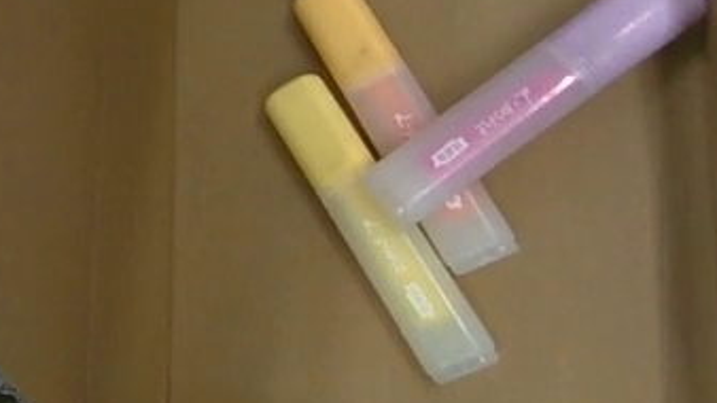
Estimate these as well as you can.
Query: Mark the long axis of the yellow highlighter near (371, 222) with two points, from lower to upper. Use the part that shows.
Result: (468, 374) and (283, 85)
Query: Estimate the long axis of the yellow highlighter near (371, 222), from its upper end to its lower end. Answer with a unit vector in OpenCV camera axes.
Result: [0.50, 0.86, -0.11]
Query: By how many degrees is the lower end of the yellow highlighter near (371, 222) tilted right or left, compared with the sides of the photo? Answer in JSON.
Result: {"direction": "right", "degrees": 33}
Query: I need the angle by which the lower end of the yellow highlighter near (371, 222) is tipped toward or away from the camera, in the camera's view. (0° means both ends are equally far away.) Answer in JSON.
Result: {"direction": "toward", "degrees": 5}
